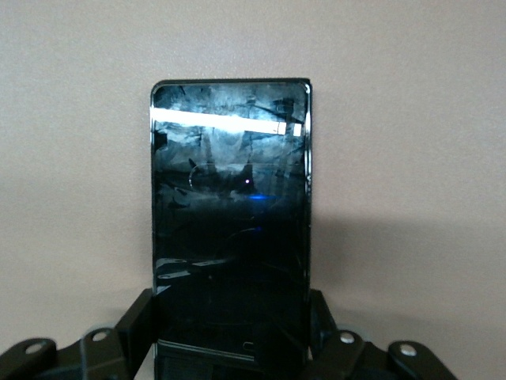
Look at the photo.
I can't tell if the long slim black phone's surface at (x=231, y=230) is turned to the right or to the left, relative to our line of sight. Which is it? Left.
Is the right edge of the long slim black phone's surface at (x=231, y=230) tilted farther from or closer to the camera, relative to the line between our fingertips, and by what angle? 5° closer.
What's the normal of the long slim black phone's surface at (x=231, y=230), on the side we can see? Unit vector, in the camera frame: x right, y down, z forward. (-0.09, 0.04, -1.00)
